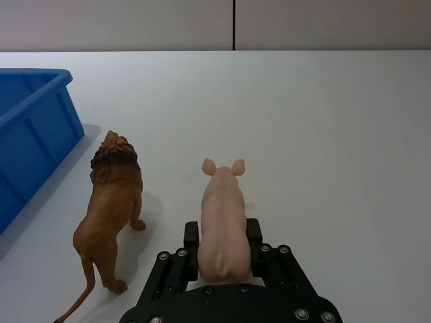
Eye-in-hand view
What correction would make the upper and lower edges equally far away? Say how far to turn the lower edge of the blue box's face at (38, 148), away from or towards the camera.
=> turn it towards the camera by 9 degrees
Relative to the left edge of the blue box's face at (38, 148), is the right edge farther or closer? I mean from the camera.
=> farther
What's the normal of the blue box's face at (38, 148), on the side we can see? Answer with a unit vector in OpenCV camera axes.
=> (0.99, 0.11, -0.06)
